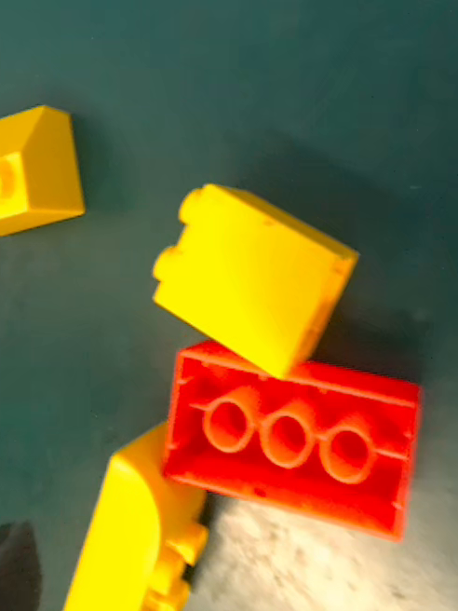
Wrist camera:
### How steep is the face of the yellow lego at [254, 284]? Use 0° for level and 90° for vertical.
4°

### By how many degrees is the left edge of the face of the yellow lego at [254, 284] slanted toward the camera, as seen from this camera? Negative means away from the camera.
-14

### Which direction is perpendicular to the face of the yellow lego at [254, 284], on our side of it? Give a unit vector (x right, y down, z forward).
[-0.28, 0.06, -0.96]

